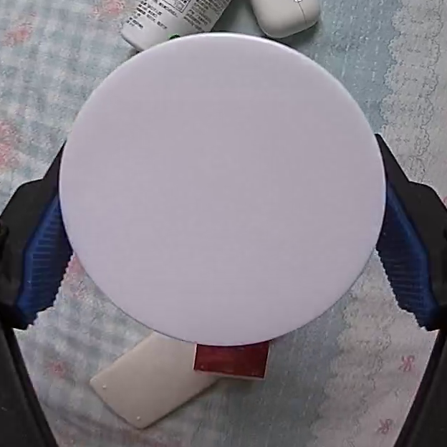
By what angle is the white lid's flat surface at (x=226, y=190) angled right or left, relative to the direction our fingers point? 4 deg left.
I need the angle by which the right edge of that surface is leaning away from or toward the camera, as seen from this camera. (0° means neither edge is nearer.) 3 deg toward.
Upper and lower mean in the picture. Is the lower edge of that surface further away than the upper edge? Yep.
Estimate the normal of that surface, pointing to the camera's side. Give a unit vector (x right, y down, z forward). [-0.05, 0.27, -0.96]
